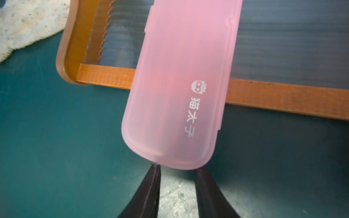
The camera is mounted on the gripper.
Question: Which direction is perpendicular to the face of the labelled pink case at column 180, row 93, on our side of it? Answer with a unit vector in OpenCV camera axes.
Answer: (-0.17, -0.20, -0.97)

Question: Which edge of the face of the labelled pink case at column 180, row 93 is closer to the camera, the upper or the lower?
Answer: Lower.

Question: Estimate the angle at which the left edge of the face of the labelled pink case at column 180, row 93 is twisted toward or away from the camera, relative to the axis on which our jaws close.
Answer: Away by 10°.

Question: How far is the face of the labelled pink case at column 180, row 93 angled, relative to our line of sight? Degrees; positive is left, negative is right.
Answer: 8

